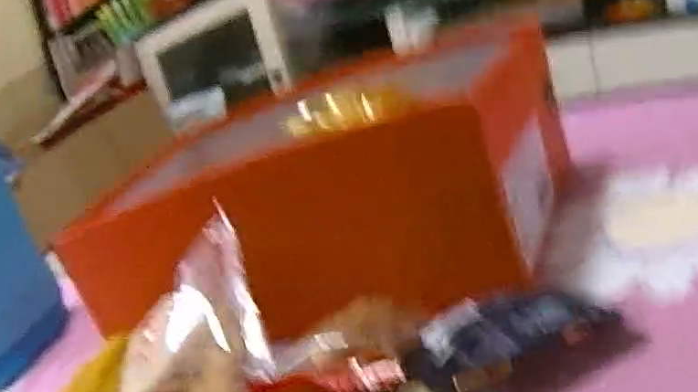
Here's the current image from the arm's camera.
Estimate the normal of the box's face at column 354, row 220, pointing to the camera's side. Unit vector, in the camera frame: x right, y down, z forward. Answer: (-0.34, 0.44, -0.83)
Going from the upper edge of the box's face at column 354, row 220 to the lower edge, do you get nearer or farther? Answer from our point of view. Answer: farther
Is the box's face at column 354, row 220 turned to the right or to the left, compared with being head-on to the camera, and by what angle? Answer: to the left by 22°
